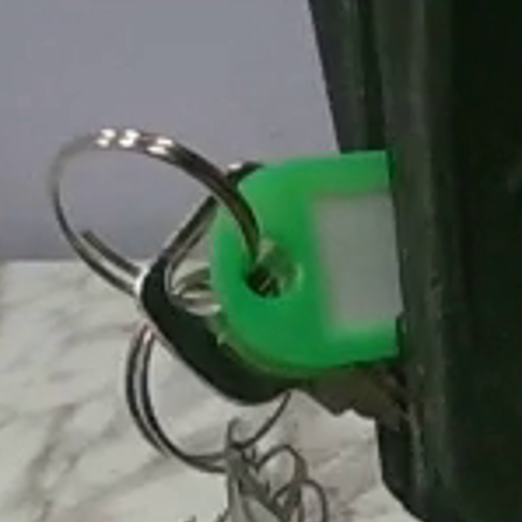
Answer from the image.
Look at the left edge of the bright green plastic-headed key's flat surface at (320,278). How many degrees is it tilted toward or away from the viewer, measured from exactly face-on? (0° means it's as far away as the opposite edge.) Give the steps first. Normal (right, down, forward): (0.21, -0.09, -0.97)
Result: Toward by 15 degrees.
